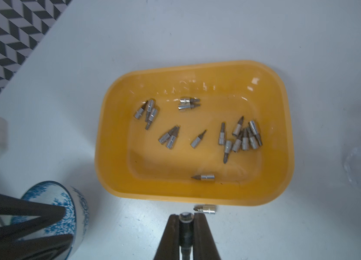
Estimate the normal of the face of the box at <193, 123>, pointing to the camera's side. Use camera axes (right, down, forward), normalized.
(-0.11, -0.23, -0.97)

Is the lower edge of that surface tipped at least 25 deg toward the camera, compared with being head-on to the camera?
no

